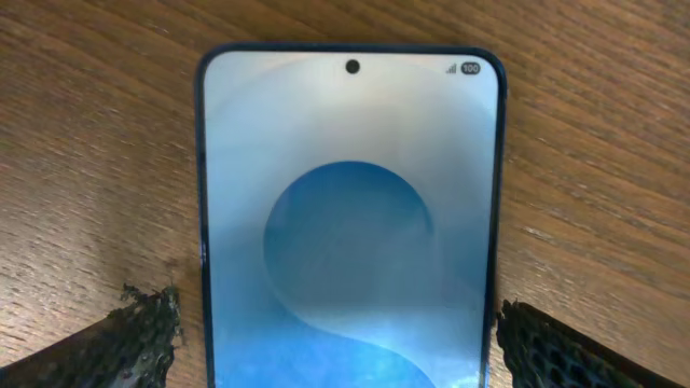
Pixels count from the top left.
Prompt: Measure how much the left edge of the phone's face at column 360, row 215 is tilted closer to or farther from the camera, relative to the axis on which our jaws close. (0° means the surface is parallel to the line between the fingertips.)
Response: 0 degrees

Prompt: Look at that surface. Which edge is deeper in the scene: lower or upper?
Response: lower

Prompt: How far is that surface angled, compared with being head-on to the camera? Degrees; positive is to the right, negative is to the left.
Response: 3

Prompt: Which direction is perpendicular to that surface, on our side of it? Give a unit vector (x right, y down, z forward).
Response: x=0.00, y=0.12, z=-0.99

